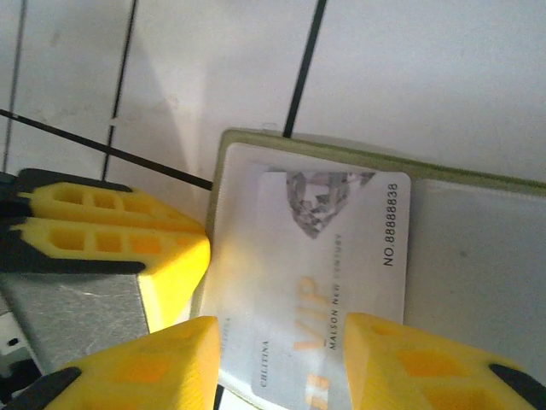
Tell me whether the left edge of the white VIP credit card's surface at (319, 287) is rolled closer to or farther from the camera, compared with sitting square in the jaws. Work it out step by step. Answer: Normal (right, down, forward): (-0.45, 0.00, -0.89)
Line between the fingertips: (1.00, -0.02, -0.01)
Result: farther
